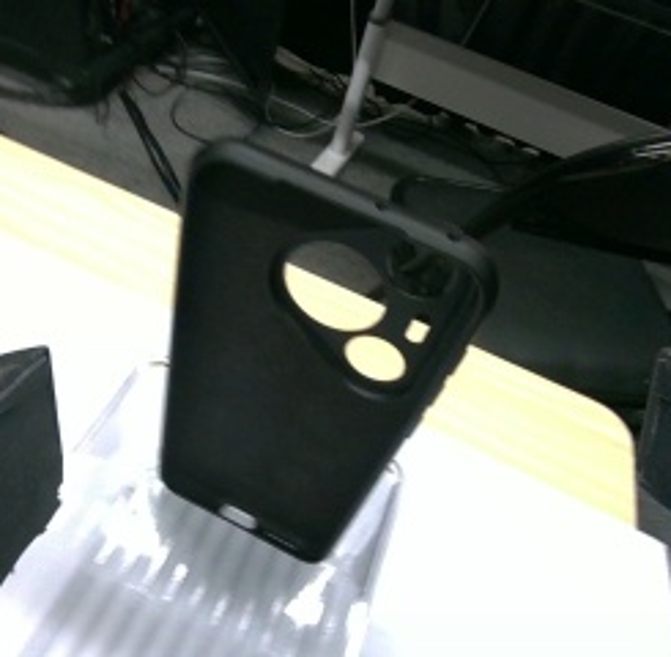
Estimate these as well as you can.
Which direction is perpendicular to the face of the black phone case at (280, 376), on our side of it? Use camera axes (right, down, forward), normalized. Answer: (-0.29, 0.64, -0.71)
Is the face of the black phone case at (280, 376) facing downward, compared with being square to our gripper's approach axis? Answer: yes
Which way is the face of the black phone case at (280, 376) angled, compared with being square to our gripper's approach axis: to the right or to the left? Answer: left
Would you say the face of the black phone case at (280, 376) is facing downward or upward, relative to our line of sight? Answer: down
